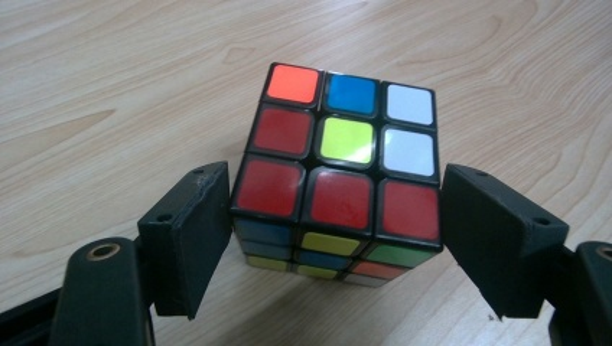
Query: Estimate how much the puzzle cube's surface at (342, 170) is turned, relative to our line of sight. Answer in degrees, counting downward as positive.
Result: -26
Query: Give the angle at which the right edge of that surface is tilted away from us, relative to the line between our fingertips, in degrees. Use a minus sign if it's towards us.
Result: 3
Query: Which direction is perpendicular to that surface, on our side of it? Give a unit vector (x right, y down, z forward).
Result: x=0.06, y=-0.43, z=-0.90
